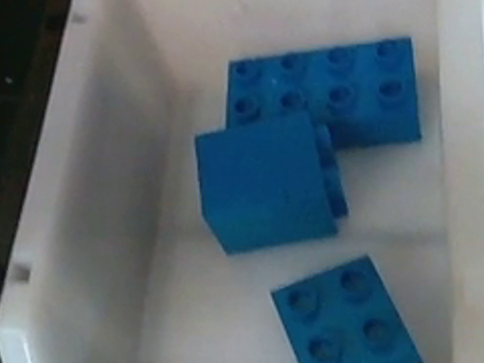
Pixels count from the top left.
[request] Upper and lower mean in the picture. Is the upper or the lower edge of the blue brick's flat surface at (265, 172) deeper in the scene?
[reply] The upper edge.
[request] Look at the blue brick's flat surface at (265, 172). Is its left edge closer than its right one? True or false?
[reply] False.
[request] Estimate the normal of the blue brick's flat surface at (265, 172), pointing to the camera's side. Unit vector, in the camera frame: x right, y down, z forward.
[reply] [-0.22, -0.43, -0.88]
